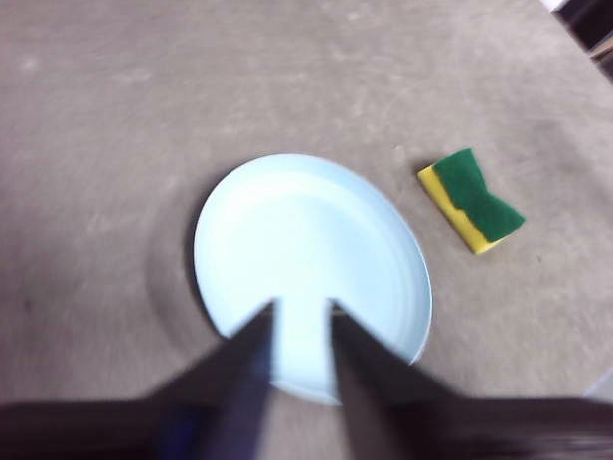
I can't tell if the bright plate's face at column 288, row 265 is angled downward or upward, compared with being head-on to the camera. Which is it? Up.
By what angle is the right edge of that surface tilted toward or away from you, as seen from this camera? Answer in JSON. {"direction": "away", "degrees": 24}
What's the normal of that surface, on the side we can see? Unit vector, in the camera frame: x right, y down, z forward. (0.40, -0.46, -0.79)
